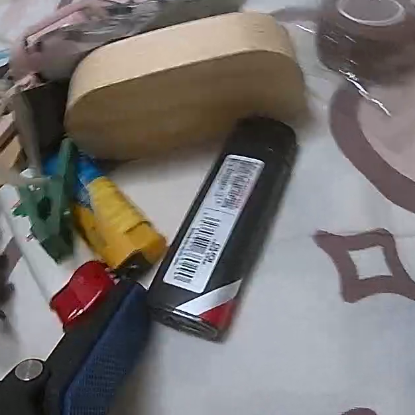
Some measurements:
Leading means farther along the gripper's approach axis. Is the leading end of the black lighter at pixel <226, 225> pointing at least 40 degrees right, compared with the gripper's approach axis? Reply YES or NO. NO
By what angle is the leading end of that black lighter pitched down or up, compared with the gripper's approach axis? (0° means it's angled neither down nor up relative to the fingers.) up by 35 degrees
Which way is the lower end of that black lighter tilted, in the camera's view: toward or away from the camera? toward
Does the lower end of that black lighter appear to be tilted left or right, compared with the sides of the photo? left
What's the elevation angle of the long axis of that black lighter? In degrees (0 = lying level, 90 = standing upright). 0 degrees
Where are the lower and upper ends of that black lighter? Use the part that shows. <179, 330> and <276, 120>
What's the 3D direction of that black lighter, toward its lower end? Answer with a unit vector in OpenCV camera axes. [-0.41, 0.78, -0.48]
